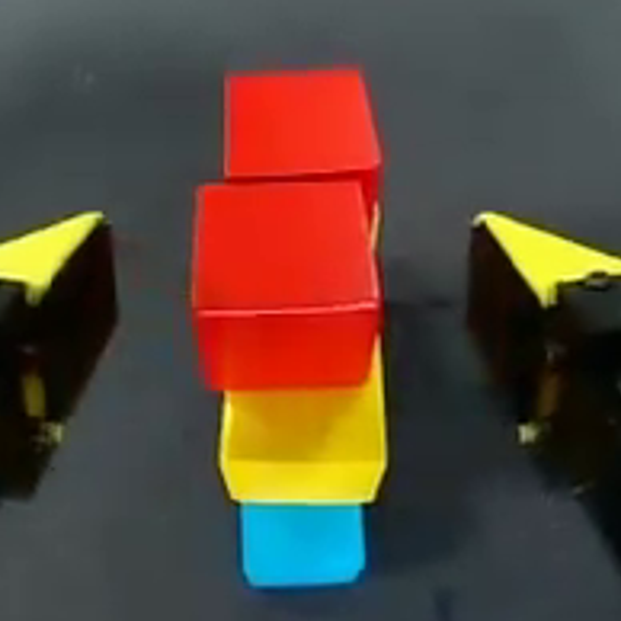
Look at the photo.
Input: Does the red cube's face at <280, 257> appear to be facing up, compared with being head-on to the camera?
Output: Yes
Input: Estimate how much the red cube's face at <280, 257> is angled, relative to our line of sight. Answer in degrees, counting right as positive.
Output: -2
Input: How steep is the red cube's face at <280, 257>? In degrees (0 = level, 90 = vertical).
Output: 2 degrees
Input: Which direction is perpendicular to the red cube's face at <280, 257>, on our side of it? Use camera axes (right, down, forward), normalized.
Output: x=0.00, y=-0.54, z=-0.84
